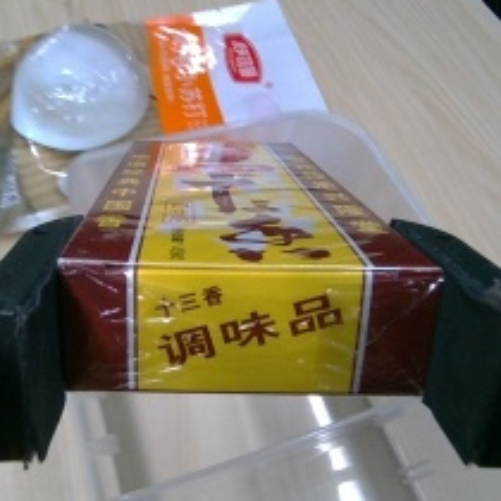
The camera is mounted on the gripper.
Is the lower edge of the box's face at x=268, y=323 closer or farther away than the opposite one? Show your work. Normal (right, down, forward): x=0.14, y=0.36, z=-0.92
Result: farther away
